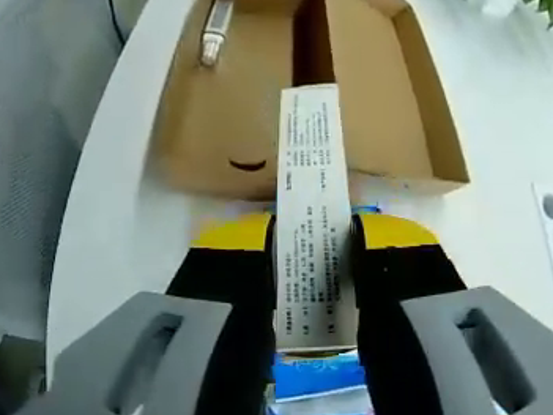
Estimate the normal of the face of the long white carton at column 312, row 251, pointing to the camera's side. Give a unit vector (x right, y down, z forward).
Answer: x=-0.10, y=-0.42, z=-0.90
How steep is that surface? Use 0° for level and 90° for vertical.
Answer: 13 deg
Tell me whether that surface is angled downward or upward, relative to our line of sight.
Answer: up
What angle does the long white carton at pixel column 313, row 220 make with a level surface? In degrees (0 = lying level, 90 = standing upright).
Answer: 6 deg
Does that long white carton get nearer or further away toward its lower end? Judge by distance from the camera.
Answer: nearer
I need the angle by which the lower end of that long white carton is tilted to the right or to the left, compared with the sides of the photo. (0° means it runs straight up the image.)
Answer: right by 3 deg
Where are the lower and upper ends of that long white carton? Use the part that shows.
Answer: column 321, row 350 and column 306, row 87
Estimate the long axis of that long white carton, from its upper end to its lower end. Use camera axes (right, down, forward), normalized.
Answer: x=-0.01, y=0.91, z=-0.42
